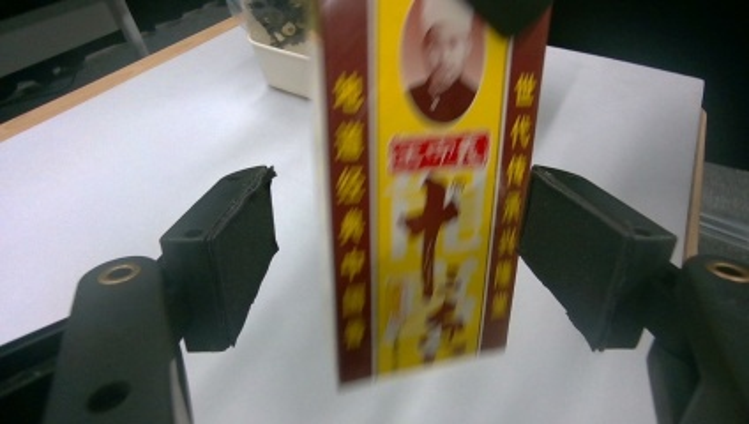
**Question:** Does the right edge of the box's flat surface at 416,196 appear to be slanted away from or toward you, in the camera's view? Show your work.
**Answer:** Normal (right, down, forward): x=0.25, y=0.30, z=-0.92
Result: away

